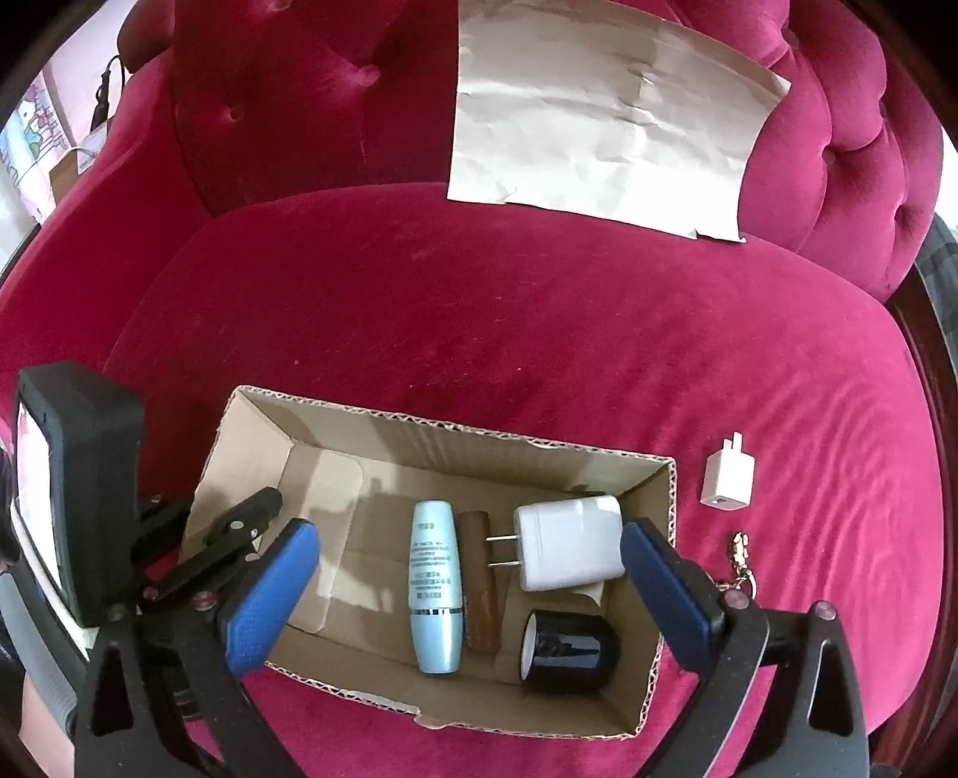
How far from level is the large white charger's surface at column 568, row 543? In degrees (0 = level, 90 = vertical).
2 degrees

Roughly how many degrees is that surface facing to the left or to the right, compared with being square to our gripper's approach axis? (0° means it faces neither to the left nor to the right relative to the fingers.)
Left by 1 degree

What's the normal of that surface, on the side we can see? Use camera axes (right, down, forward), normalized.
[0.01, -0.44, -0.90]

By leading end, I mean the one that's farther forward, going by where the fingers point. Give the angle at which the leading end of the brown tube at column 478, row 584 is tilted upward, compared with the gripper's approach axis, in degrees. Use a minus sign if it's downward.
54

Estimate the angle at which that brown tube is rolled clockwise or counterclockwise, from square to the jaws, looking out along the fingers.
CCW by 7 degrees

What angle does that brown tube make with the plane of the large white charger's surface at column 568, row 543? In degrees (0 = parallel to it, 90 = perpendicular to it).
1 degree

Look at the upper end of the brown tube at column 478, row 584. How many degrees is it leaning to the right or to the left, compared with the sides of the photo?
Left by 6 degrees

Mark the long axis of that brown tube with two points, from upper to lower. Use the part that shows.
column 471, row 511 and column 486, row 657

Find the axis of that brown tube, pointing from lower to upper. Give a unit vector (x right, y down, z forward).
[-0.10, -0.90, 0.43]

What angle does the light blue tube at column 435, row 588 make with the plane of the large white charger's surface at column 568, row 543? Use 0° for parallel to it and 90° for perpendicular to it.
6 degrees

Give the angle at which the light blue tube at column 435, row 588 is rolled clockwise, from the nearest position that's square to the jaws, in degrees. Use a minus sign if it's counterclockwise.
-6

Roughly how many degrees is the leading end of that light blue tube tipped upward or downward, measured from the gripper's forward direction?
Up by 47 degrees

